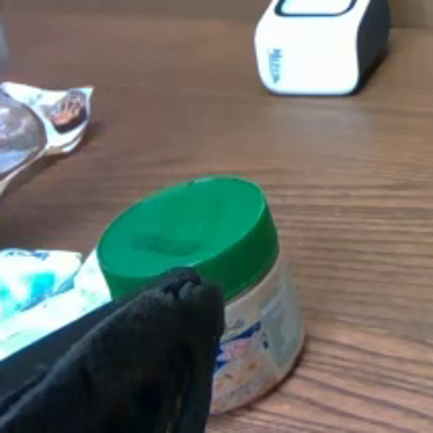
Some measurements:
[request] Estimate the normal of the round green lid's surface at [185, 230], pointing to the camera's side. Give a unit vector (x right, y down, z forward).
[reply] x=-0.28, y=-0.79, z=-0.54
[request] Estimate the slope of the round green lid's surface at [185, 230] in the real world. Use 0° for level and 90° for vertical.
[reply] 1°.
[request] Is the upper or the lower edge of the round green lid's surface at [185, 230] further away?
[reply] The upper edge.
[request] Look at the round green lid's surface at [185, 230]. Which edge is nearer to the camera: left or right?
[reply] The right edge.
